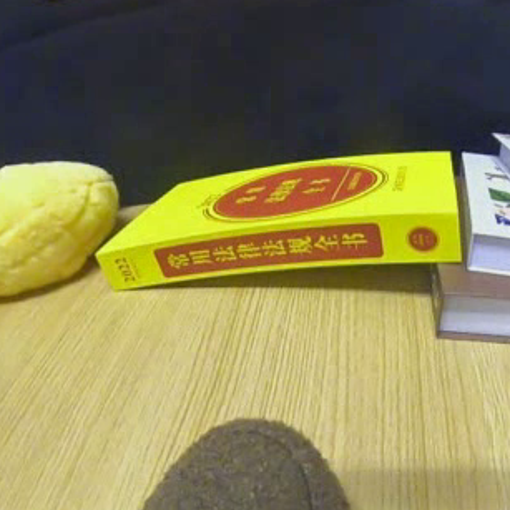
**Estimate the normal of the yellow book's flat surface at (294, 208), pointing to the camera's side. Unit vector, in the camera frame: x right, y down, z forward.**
(-0.29, -0.86, -0.42)

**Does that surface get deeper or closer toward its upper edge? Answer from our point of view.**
Deeper

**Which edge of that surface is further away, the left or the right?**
Left

